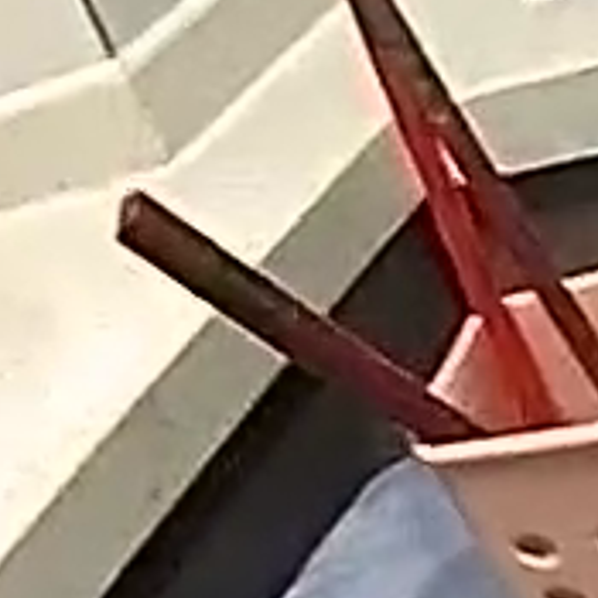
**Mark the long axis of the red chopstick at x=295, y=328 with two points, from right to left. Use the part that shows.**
x=474, y=445 and x=118, y=210

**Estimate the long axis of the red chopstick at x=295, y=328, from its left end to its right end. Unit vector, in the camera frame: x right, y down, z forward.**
(0.78, 0.51, 0.37)

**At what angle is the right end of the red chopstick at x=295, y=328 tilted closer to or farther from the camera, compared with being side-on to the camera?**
farther by 22 degrees

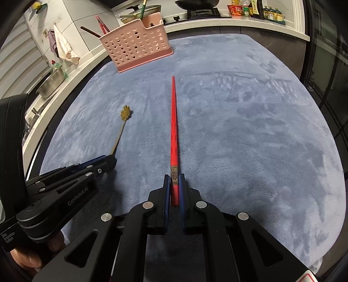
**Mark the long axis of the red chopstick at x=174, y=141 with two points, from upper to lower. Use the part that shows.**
x=173, y=76 and x=175, y=206

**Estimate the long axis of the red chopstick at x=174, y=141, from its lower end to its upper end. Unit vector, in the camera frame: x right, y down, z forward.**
(-0.01, -0.78, 0.62)

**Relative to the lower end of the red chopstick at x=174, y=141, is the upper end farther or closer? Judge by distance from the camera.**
farther

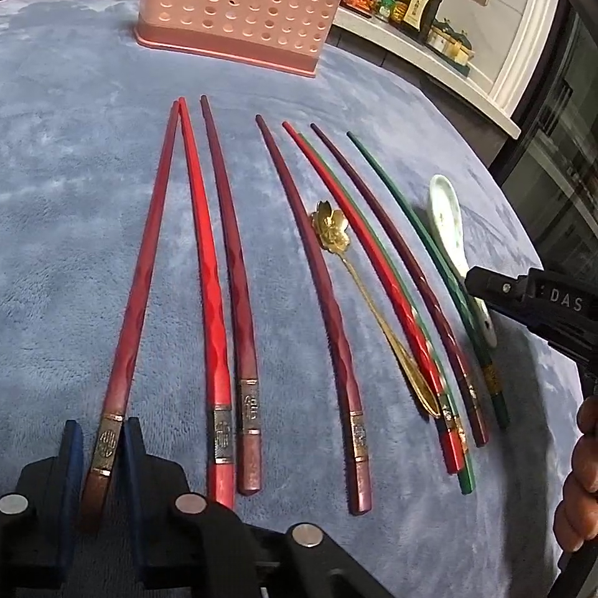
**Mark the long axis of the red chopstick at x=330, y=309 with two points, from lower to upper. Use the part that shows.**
x=361, y=514 and x=257, y=115

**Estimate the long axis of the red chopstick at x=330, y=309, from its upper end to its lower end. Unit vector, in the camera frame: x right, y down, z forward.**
(0.21, 0.84, -0.50)

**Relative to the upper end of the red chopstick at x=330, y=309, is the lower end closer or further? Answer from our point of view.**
closer

